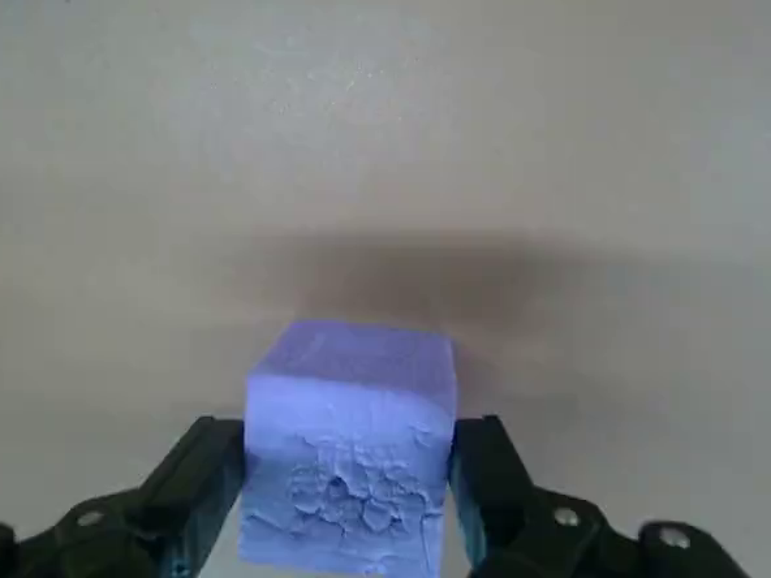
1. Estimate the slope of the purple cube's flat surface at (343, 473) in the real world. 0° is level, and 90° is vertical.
2°
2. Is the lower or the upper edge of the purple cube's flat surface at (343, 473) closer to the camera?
upper
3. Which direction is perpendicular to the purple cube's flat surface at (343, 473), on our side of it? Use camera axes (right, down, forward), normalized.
(-0.07, 0.18, -0.98)
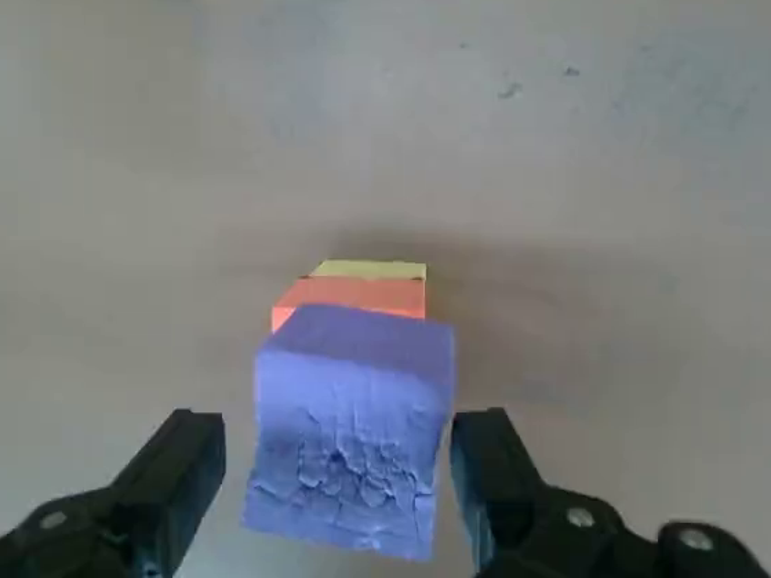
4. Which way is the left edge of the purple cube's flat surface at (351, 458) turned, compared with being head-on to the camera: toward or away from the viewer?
away
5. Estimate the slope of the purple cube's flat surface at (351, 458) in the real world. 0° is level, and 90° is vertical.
7°
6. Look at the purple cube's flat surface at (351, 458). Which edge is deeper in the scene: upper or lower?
lower
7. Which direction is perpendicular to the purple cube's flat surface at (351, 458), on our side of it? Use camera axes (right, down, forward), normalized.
(-0.10, 0.11, -0.99)
